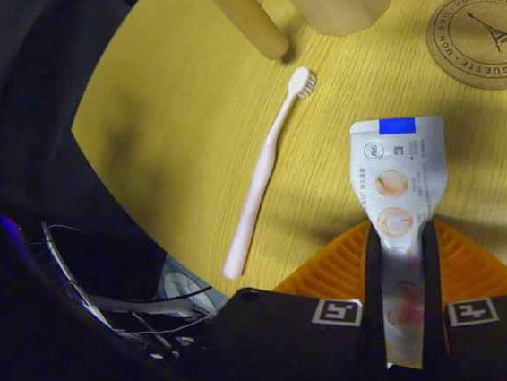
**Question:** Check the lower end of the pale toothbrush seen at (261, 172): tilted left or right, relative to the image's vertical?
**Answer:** left

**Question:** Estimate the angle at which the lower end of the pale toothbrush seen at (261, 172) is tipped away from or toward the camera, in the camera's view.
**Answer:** away by 8°

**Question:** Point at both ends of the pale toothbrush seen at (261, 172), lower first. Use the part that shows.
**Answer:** (233, 280) and (305, 67)

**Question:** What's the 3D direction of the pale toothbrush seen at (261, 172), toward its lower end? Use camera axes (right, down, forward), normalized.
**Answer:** [-0.30, 0.93, 0.19]

